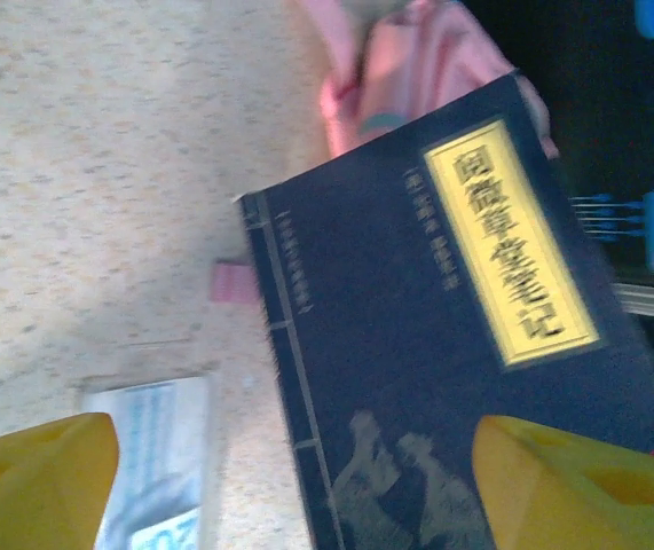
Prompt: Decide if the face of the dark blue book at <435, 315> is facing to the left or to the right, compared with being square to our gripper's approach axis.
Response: To the left

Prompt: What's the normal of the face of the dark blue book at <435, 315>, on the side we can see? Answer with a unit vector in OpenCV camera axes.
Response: [-0.32, -0.18, -0.93]

